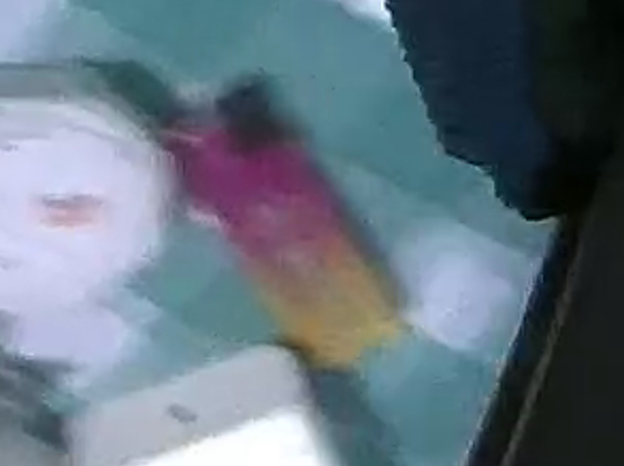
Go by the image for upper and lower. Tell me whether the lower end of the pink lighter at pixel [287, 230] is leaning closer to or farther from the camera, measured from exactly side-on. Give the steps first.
Ends: lower [370, 355]; upper [204, 102]
Axis, upper to lower (right, down, forward): x=0.44, y=0.71, z=0.54
Result: Farther.
